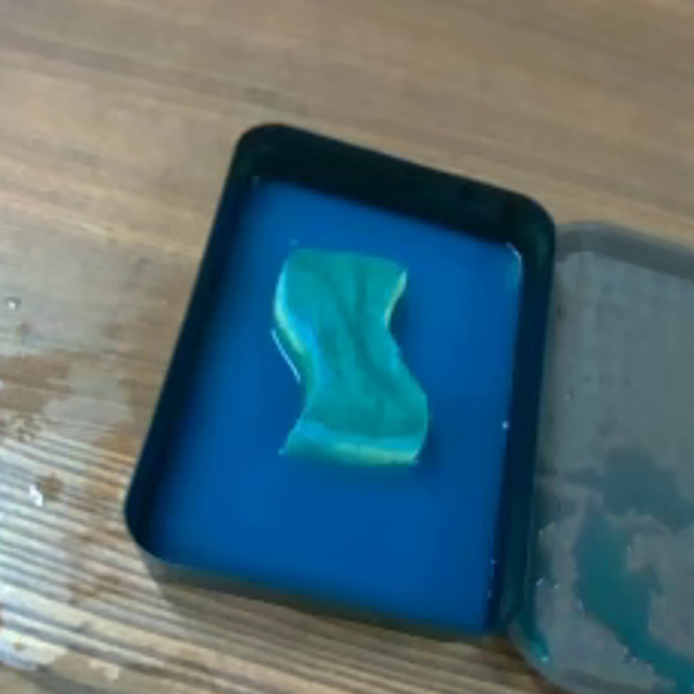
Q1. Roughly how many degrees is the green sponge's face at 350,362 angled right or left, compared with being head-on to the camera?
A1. right by 11 degrees

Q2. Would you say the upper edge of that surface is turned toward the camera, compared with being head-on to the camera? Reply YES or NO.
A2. NO

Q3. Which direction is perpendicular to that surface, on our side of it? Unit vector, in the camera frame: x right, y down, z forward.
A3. [0.16, -0.53, -0.83]

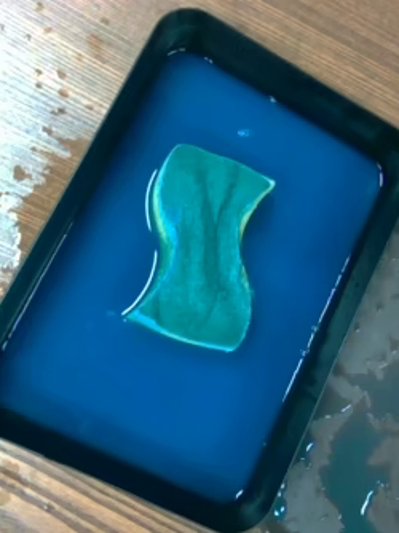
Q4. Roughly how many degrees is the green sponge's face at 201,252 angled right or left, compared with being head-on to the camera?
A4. right by 7 degrees

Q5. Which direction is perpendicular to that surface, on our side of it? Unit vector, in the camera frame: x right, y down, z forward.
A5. [0.12, -0.10, -0.99]

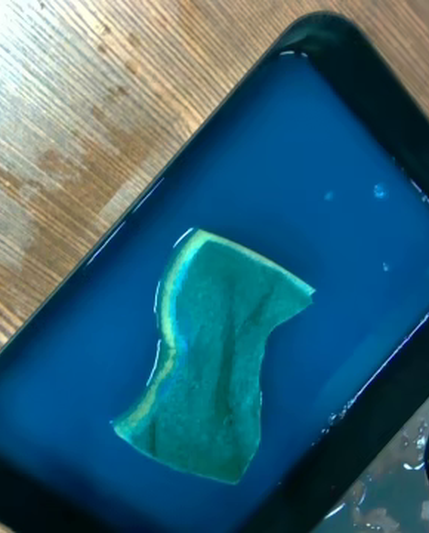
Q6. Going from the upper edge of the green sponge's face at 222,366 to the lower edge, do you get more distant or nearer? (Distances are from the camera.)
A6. more distant

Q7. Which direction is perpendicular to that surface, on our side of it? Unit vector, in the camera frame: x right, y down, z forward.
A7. [0.24, 0.16, -0.96]

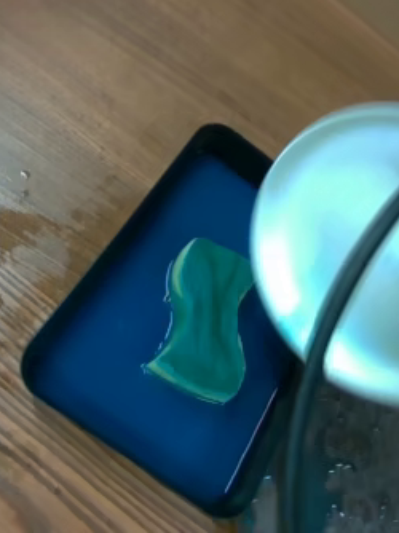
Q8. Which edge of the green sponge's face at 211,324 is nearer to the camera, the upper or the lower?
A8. the lower edge

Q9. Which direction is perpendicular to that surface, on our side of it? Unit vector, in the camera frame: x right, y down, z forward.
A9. [0.31, -0.31, -0.90]

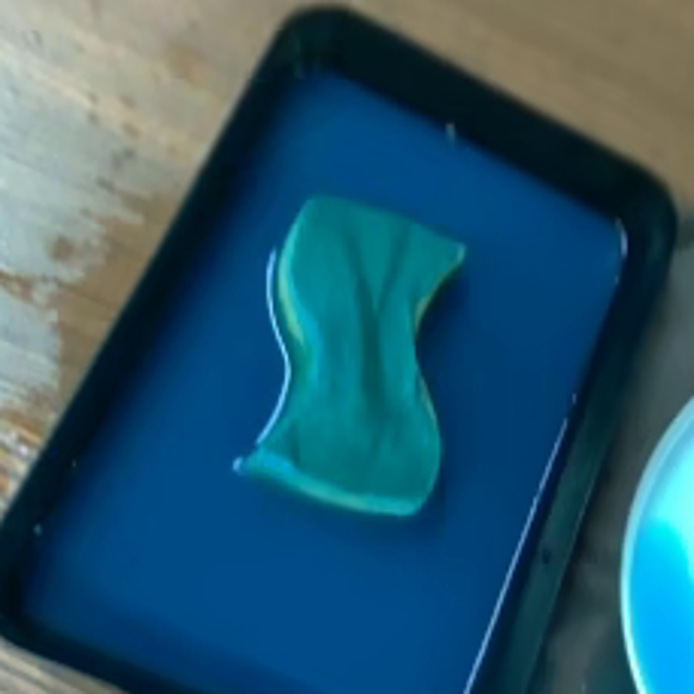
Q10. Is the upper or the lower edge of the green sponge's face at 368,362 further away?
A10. the upper edge

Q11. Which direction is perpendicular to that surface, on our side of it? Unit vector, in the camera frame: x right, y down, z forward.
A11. [0.16, -0.25, -0.96]

